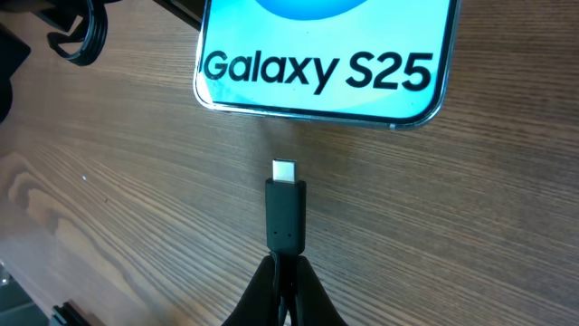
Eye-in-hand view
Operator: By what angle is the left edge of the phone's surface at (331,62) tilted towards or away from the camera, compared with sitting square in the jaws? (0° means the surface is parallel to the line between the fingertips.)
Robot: 22 deg away
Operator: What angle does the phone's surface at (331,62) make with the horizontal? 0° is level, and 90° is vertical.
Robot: 8 deg
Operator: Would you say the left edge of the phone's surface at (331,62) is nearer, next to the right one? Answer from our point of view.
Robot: Nope
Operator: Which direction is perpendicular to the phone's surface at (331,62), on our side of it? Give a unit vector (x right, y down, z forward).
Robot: [-0.37, -0.03, -0.93]
